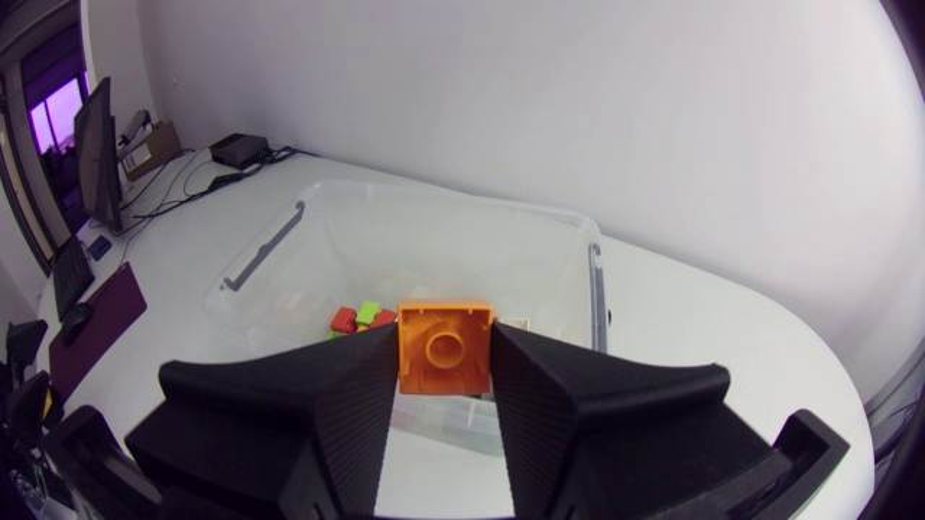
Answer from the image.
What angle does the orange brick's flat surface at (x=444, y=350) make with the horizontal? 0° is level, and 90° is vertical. 43 degrees
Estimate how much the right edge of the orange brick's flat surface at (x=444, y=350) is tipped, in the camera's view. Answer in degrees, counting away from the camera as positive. 0
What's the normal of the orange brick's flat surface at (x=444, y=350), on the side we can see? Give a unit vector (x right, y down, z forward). (0.06, -0.08, -1.00)
